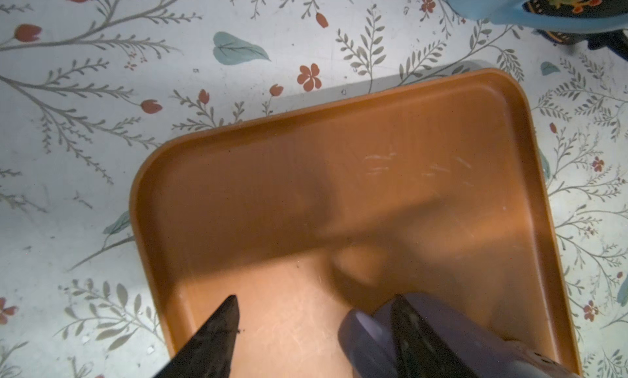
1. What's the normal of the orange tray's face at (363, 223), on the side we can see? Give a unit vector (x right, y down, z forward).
x=0.23, y=0.03, z=-0.97
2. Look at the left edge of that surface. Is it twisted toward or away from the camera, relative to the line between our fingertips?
toward the camera
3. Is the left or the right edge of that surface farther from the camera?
the right edge
